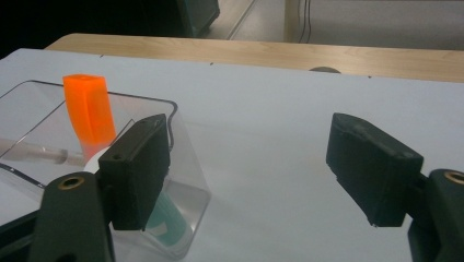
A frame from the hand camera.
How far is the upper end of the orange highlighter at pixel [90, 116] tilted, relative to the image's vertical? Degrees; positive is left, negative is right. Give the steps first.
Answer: Ends: upper [77, 74]; lower [102, 156]
Result: 17
